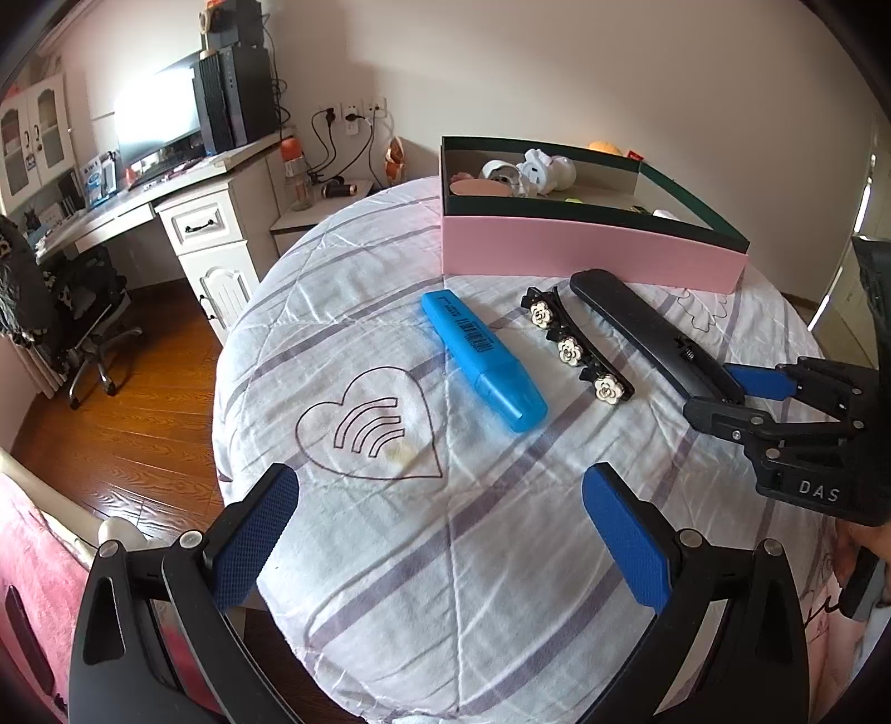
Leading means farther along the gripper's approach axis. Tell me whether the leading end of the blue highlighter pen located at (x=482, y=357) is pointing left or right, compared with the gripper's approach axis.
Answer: Left.
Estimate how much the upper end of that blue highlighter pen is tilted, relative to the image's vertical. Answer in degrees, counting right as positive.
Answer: -38
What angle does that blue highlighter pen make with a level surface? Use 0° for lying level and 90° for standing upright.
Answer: 1°.
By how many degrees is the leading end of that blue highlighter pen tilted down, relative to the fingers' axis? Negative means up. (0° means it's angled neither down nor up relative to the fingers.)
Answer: -30
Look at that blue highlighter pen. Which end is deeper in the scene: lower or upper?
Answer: Upper.
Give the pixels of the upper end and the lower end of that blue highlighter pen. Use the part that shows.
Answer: (x=429, y=290) and (x=534, y=426)
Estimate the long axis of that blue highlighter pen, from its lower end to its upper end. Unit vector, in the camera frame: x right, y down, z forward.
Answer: [-0.43, -0.65, 0.63]
